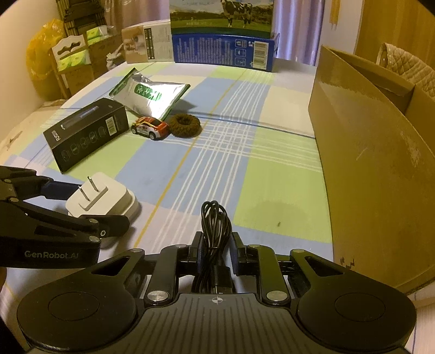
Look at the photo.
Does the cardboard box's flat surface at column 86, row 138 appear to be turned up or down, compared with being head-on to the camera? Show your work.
Normal (right, down, forward): x=0.79, y=0.44, z=-0.43
Result: Down
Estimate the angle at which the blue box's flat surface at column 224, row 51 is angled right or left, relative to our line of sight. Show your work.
Normal (right, down, forward): x=-0.31, y=0.70, z=-0.65
Result: 17 deg left
